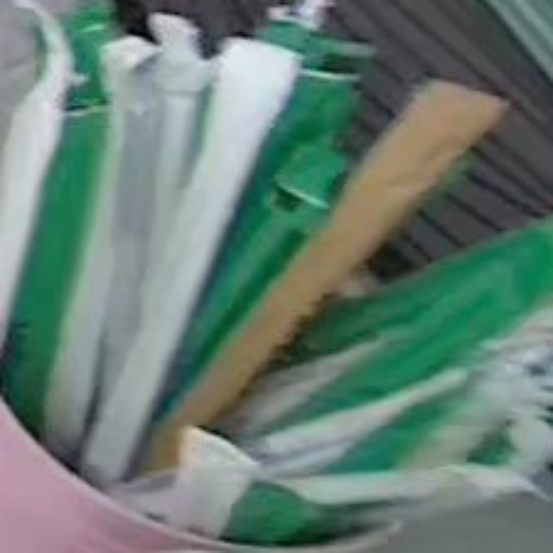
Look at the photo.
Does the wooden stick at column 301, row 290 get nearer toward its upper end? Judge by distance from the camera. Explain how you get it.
Ends: upper column 477, row 88; lower column 141, row 472
Axis, lower to upper (right, down, forward): x=0.54, y=-0.78, z=-0.32
Result: Yep.
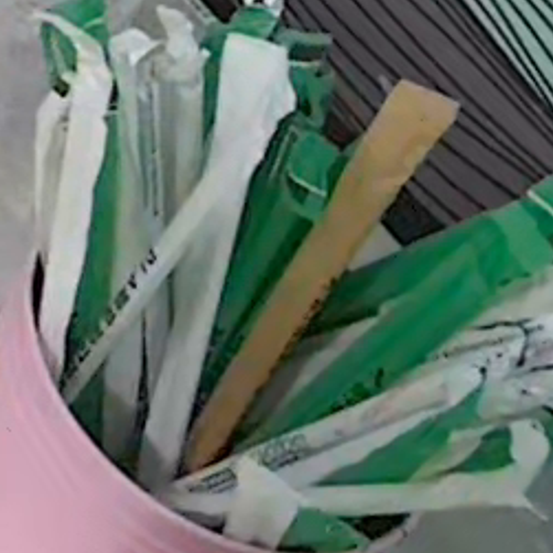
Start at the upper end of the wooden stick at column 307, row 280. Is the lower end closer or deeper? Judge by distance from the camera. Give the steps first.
Ends: lower column 187, row 467; upper column 430, row 87
Axis, upper to lower (right, down, forward): x=-0.49, y=0.76, z=0.43
Result: Deeper.
